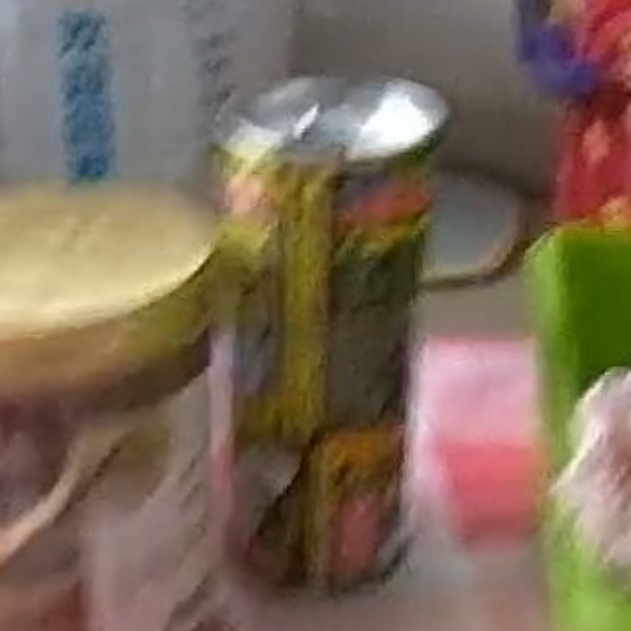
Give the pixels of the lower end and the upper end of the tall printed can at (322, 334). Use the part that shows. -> (314, 595) and (335, 76)
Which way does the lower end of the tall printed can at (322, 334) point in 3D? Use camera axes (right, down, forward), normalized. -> x=-0.02, y=0.90, z=0.43
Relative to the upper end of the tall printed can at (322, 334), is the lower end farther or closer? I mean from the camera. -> Farther
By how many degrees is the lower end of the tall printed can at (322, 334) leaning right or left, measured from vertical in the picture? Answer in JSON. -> {"direction": "left", "degrees": 2}
